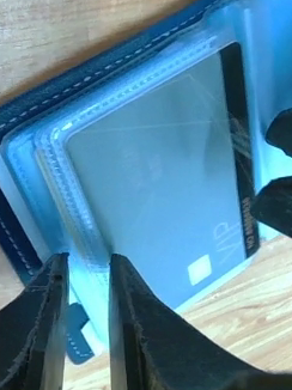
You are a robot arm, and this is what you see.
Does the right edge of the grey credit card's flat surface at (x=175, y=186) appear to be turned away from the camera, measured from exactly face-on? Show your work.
Normal (right, down, forward): (0.52, 0.44, -0.73)
Result: Yes.
